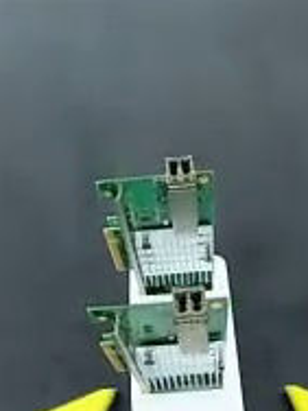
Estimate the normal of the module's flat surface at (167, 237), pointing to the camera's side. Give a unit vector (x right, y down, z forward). (-0.01, 0.78, -0.62)
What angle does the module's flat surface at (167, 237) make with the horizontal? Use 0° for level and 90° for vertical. 89 deg
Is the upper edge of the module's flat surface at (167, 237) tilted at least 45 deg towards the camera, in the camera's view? yes
